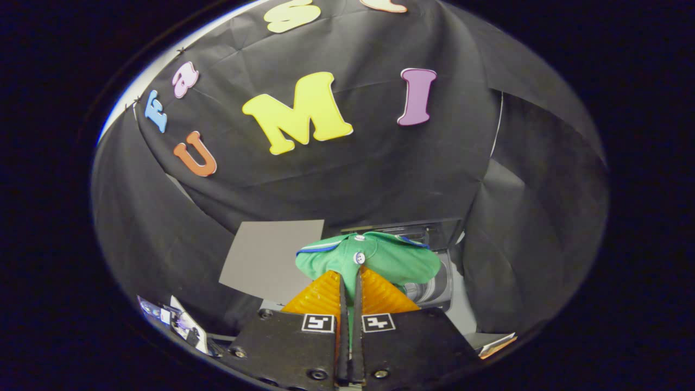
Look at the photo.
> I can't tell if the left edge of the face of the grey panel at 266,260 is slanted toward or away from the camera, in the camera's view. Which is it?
Away
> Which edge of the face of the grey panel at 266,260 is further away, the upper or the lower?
Upper
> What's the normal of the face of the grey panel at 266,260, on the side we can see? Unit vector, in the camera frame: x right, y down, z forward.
(-0.22, -0.66, -0.72)
